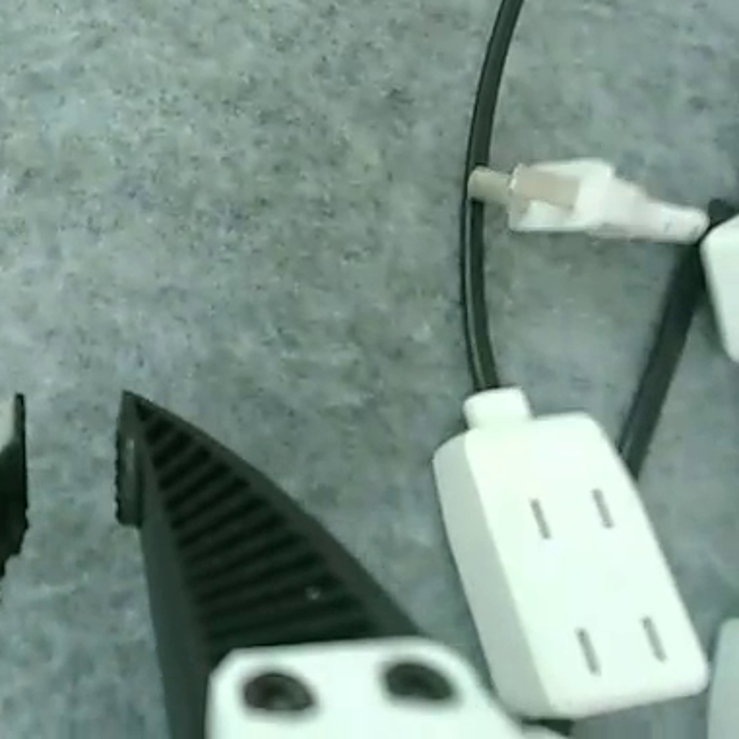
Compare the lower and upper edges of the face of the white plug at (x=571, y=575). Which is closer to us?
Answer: lower
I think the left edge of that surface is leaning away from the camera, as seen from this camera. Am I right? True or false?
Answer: false
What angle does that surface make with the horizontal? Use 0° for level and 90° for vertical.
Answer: 13°
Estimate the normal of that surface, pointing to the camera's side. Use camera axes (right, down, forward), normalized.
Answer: (0.23, -0.35, -0.91)
